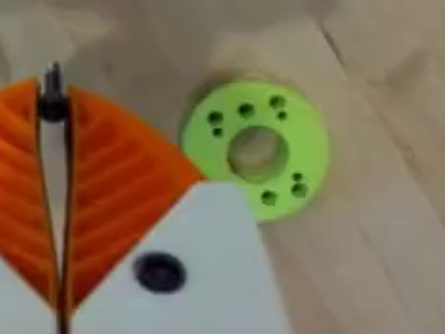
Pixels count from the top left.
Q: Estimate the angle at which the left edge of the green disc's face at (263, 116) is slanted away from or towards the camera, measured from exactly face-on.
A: 12 degrees towards
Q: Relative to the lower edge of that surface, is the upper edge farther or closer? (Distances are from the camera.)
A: Closer
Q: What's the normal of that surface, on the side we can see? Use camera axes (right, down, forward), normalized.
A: [0.15, 0.26, -0.95]
